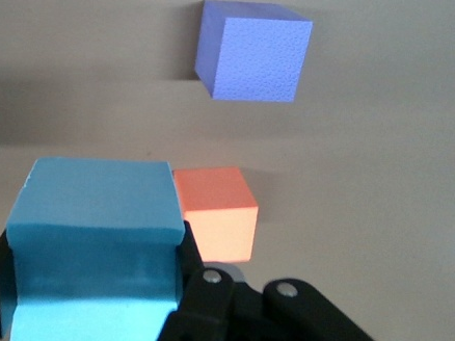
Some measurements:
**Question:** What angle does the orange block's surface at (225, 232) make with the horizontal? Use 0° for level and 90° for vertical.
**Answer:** 2°

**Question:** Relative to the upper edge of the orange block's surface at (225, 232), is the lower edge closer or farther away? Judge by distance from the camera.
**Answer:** farther away

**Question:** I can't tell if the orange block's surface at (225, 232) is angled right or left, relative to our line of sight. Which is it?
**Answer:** right

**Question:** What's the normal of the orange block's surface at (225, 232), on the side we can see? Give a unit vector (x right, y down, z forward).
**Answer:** [0.27, 0.55, -0.79]

